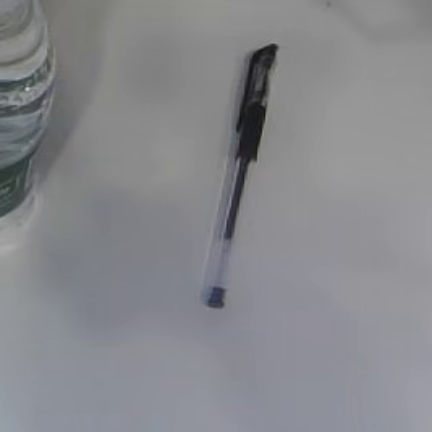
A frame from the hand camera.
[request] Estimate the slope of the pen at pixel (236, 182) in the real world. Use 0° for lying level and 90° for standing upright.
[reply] 3 degrees
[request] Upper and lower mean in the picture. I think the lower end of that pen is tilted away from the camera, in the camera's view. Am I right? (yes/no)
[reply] no
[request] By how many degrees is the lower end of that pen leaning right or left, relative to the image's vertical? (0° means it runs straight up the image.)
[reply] 13 degrees left
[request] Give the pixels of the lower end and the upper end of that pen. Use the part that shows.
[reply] (207, 306) and (268, 45)
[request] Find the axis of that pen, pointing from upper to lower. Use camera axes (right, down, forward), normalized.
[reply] x=-0.19, y=0.90, z=-0.40
